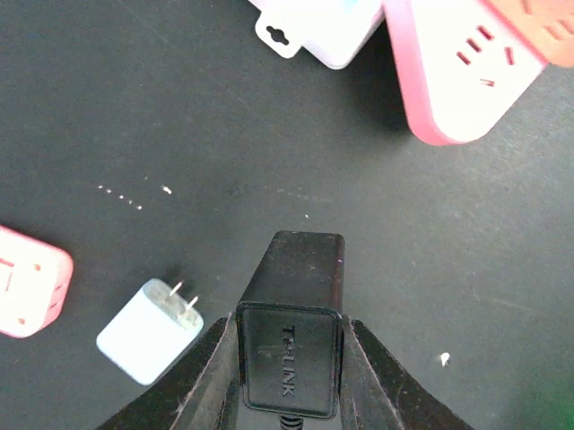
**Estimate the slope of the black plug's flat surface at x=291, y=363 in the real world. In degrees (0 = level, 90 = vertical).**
11°.

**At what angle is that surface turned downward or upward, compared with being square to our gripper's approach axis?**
Up by 9°.

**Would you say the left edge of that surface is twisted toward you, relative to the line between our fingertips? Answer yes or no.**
No.

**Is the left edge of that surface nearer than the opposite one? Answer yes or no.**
No.

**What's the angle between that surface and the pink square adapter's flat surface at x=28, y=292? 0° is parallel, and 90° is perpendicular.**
12°.

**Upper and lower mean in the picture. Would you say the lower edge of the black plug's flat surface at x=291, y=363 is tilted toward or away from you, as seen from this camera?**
Away.

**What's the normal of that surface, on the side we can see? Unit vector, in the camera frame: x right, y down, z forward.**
(-0.16, 0.28, -0.95)

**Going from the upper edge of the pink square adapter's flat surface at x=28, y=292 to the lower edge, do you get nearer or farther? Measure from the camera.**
Farther.

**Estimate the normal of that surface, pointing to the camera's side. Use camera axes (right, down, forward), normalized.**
(-0.03, 0.11, -0.99)

